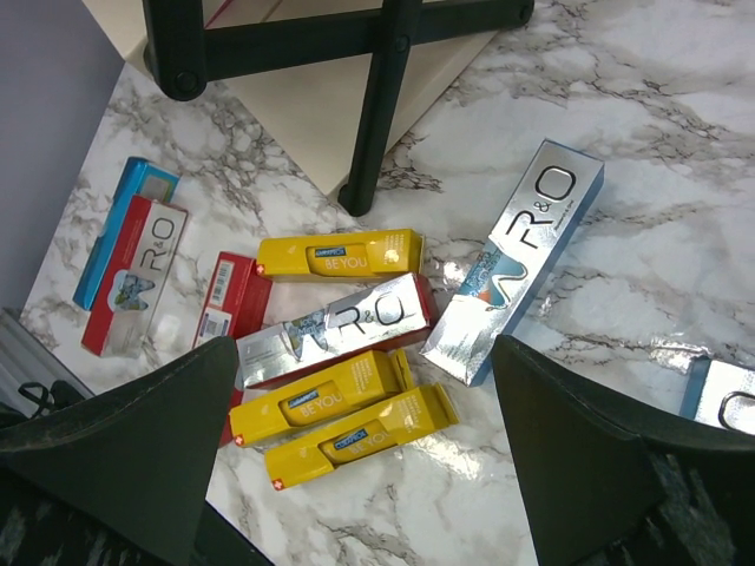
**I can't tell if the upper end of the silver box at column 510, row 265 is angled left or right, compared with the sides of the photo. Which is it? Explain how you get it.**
Ends: upper column 582, row 152; lower column 444, row 369
Result: right

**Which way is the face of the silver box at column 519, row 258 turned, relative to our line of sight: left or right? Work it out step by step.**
Normal (right, down, forward): x=-0.42, y=-0.17, z=-0.89
Result: left

